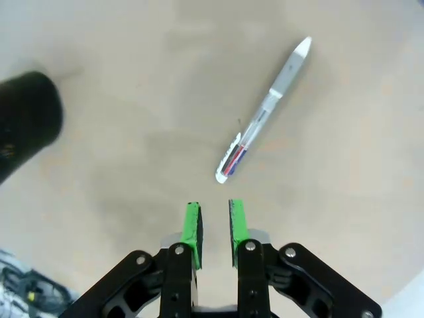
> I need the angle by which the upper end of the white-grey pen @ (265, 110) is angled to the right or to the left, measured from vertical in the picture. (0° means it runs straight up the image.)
To the right by 33 deg.
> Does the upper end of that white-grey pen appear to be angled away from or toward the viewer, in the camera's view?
Toward the viewer.
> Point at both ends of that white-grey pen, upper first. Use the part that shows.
(311, 38) and (217, 181)
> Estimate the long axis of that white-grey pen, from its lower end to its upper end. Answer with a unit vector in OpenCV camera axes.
x=0.48, y=-0.77, z=-0.42
